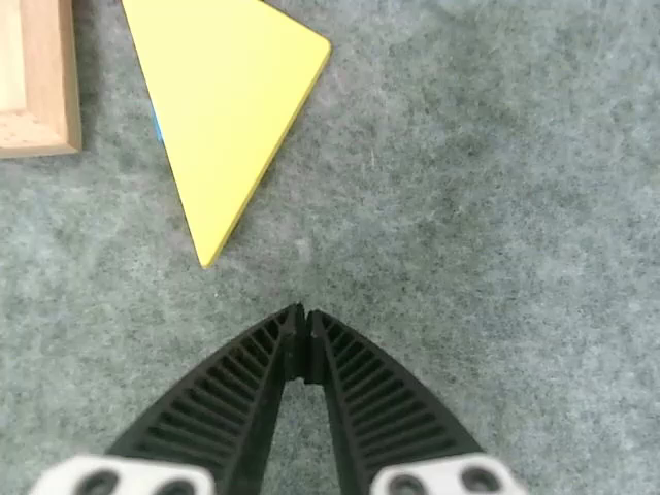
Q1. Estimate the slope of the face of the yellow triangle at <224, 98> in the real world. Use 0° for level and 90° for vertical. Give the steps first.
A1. Normal (right, down, forward): x=0.11, y=-0.07, z=-0.99
Up: x=0.11, y=-0.07, z=-0.99
Result: 0 deg

